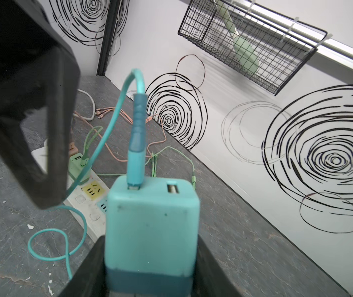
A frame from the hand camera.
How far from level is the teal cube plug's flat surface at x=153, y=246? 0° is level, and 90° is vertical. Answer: 62°
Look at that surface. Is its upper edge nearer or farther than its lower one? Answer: nearer
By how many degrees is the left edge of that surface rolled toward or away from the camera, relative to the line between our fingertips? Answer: 2° away
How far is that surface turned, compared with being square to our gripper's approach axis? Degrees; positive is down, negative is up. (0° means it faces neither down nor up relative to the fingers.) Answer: -18
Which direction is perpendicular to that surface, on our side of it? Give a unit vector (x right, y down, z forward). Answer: x=0.14, y=0.16, z=-0.98
